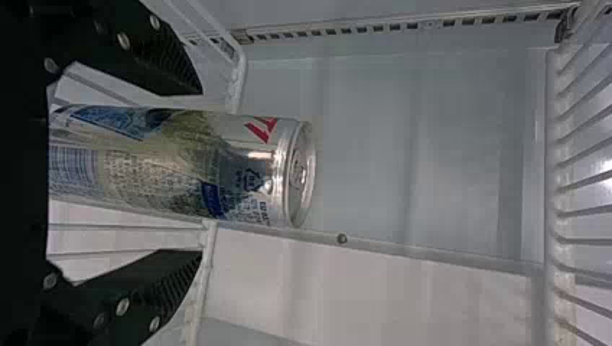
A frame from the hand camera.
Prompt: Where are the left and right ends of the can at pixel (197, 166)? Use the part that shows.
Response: (45, 148) and (314, 180)

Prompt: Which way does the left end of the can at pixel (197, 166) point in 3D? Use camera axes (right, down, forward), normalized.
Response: [-0.98, -0.11, 0.19]

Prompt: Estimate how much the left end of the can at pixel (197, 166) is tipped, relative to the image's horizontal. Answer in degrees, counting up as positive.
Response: 7

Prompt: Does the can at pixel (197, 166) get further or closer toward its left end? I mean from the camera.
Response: further

